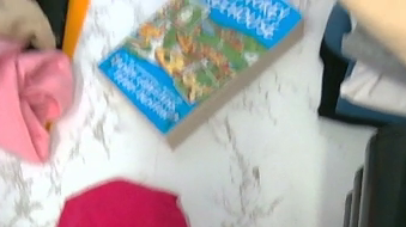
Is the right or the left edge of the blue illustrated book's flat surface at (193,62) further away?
the left edge
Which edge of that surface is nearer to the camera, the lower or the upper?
the lower edge
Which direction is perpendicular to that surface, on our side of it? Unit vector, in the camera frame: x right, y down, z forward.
x=-0.19, y=-0.54, z=-0.82
